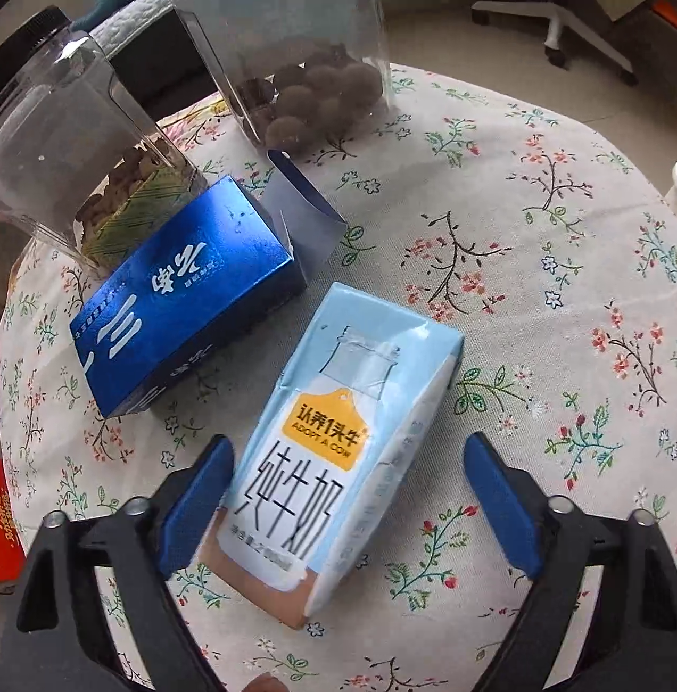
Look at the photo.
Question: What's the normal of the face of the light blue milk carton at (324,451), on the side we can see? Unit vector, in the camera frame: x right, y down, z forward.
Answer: (-0.28, -0.32, -0.90)

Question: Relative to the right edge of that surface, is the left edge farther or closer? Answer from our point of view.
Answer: farther

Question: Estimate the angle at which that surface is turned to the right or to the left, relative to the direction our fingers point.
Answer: 18 degrees left

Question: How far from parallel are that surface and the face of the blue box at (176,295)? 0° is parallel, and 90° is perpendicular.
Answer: 15 degrees

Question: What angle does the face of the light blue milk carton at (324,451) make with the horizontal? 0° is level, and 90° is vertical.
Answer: 9 degrees

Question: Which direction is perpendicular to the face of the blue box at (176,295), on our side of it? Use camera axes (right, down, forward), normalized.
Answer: (-0.11, -0.15, -0.98)

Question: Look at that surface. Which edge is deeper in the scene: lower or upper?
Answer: upper

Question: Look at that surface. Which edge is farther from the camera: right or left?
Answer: left

